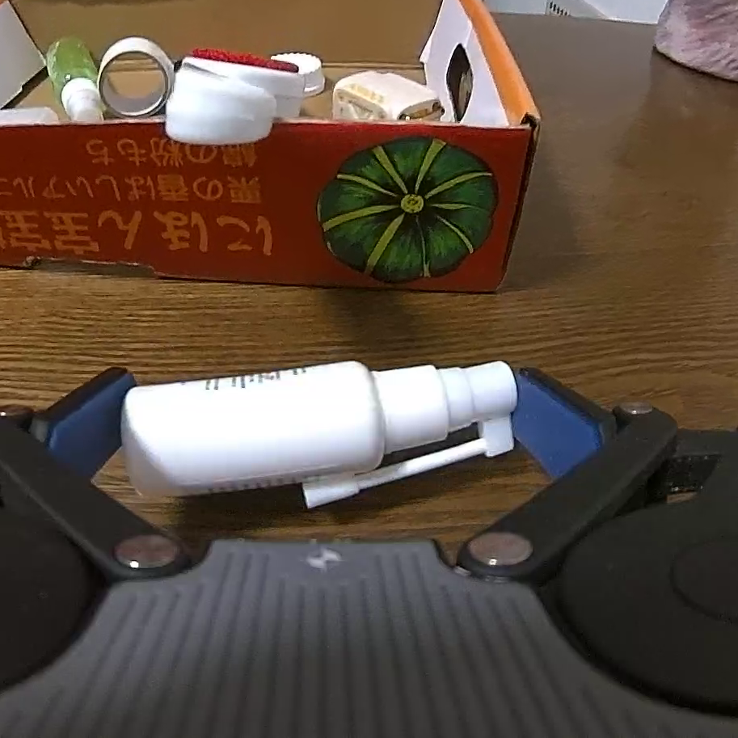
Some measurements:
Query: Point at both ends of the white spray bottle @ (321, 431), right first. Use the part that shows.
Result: (520, 399) and (121, 448)
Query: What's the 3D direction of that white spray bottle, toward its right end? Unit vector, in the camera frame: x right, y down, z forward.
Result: [0.96, -0.11, 0.26]
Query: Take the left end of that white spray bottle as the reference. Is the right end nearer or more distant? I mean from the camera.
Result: More distant
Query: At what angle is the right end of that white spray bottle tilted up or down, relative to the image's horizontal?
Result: Up by 7 degrees
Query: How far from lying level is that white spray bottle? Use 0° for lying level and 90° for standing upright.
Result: 5 degrees
